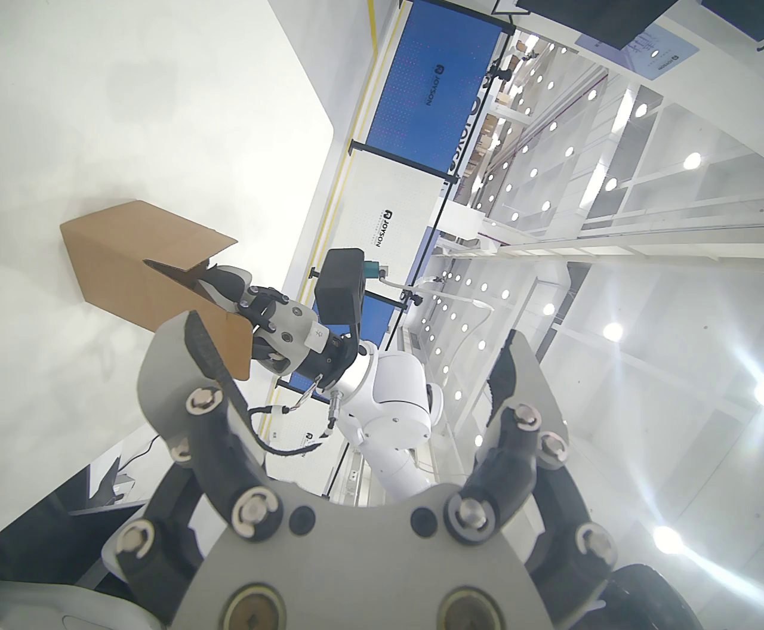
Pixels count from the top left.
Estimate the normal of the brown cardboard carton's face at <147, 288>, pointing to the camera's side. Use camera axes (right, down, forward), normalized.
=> x=-0.16, y=0.56, z=-0.81
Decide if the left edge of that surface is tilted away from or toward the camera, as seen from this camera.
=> Away.
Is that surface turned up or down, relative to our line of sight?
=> Down.
